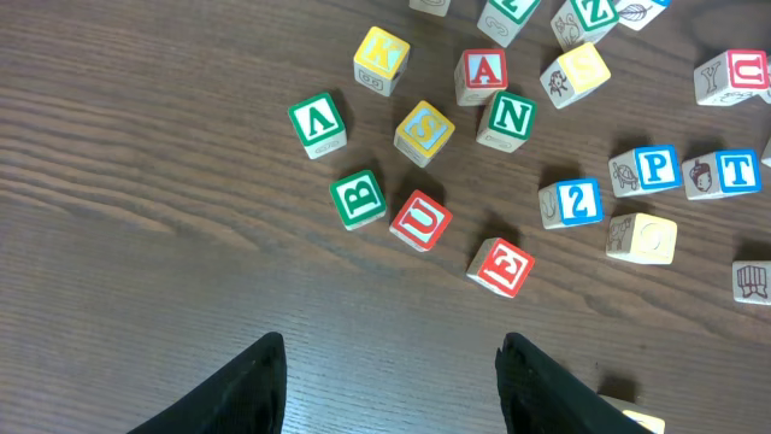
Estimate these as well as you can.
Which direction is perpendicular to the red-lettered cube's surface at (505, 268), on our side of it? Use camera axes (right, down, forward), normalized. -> (0.04, -0.11, -0.99)
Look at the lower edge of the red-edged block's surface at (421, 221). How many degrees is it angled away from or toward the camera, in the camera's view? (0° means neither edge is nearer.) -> 6 degrees toward
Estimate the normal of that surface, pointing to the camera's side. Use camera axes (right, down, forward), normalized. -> (0.02, -0.11, -0.99)
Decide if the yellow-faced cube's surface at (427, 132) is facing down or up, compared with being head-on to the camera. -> up
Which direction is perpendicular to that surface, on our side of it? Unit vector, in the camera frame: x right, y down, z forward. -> (0.01, -0.08, -1.00)
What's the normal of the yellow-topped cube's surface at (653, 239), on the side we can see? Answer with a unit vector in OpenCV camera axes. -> (0.03, -0.08, -1.00)
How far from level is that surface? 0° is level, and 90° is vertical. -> 2 degrees
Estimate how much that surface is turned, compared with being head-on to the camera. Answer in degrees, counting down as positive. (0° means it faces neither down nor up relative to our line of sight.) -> -3
